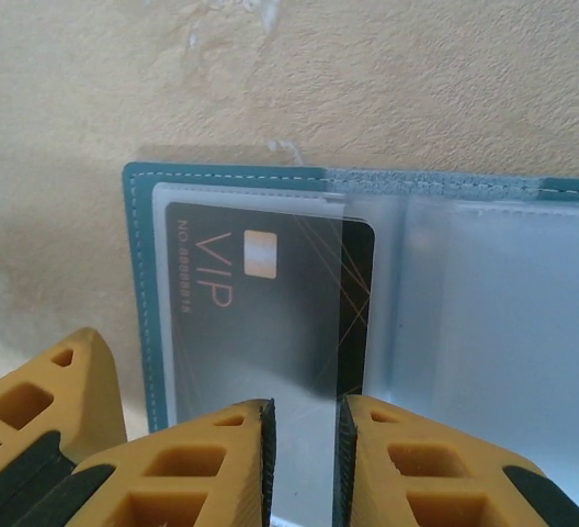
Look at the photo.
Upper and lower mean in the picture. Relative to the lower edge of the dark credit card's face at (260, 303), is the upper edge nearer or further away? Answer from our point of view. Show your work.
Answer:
Normal (right, down, forward): (-0.40, 0.25, -0.88)
Result: nearer
